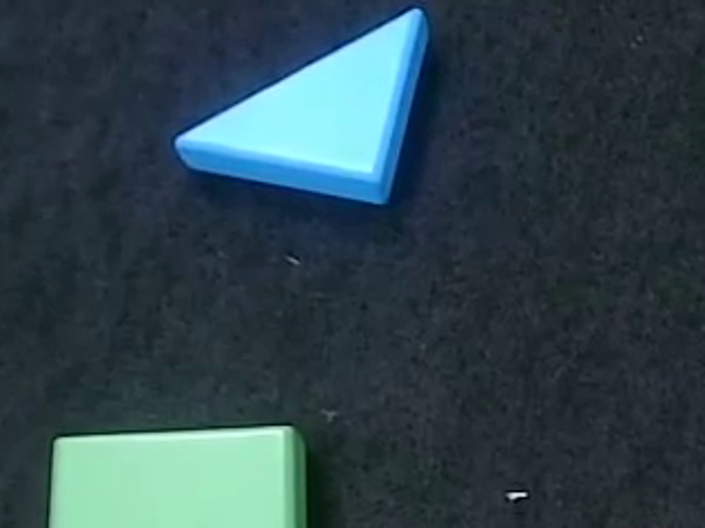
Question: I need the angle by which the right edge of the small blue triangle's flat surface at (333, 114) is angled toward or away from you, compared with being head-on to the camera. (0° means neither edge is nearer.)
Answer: toward by 12°

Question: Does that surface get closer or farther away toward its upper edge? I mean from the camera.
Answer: farther away

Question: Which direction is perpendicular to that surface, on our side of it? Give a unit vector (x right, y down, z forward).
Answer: x=-0.17, y=-0.49, z=-0.85

